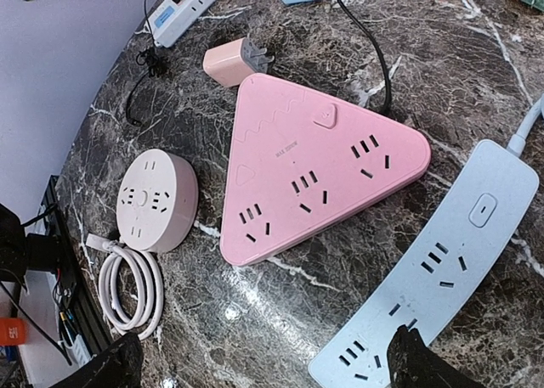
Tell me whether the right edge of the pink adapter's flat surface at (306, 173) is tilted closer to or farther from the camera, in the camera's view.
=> closer
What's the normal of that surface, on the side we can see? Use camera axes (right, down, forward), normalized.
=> (-0.42, -0.04, -0.91)
